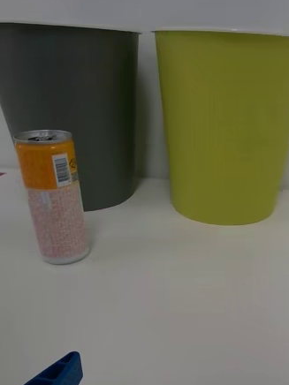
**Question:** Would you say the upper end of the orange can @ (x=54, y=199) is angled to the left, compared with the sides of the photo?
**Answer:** Yep.

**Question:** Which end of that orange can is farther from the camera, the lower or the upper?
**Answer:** Lower.

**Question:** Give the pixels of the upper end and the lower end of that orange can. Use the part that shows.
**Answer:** (x=43, y=130) and (x=65, y=263)

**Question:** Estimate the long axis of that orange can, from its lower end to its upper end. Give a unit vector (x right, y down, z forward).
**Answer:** [-0.01, -0.94, -0.35]

